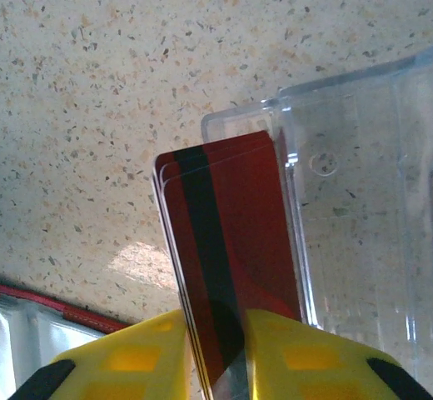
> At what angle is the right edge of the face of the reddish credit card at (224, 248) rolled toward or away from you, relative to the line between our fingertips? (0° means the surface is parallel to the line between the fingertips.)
away by 43 deg
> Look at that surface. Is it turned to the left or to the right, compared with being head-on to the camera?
right
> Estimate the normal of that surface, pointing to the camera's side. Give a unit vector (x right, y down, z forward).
x=0.68, y=0.00, z=-0.73
